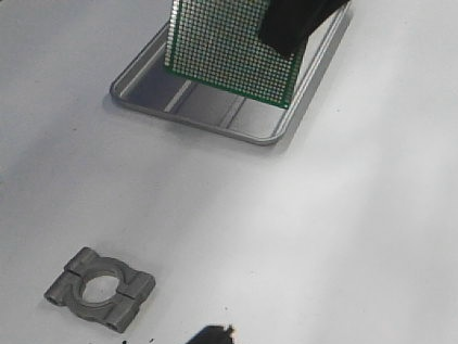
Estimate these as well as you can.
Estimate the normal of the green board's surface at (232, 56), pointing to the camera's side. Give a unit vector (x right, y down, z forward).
x=-0.21, y=0.39, z=-0.90
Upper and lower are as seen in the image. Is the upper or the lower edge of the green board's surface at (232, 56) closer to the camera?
Upper.
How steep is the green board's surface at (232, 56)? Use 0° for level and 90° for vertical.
67 degrees.
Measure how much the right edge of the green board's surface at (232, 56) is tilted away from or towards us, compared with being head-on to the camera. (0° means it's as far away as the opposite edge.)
Towards by 12 degrees.
